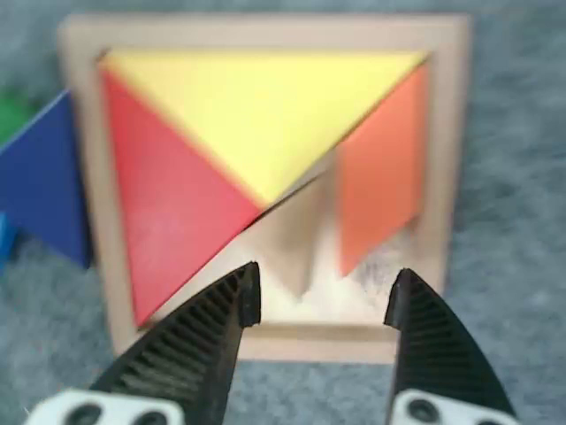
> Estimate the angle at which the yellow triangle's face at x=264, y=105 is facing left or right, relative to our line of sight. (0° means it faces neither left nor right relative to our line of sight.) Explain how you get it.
Normal (right, down, forward): (-0.09, 0.33, -0.94)
Result: 8 degrees left
